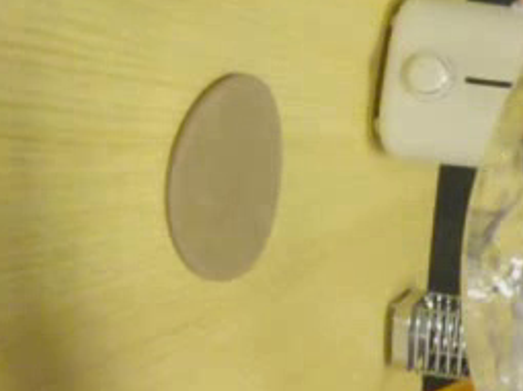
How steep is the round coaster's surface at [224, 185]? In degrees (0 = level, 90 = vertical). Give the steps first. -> Normal (right, down, forward): x=0.85, y=0.13, z=-0.51
Up: x=0.85, y=0.13, z=-0.51
Result: 0°
